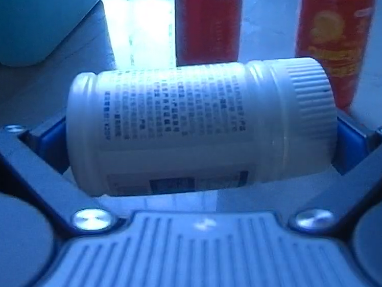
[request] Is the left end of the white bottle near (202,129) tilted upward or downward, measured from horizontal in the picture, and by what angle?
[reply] 7° down
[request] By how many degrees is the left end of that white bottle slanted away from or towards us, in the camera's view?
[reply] 6° towards
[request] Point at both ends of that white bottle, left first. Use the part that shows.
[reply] (67,140) and (336,109)
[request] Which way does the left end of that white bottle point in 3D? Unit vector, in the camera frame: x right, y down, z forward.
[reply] [-0.99, 0.12, -0.06]
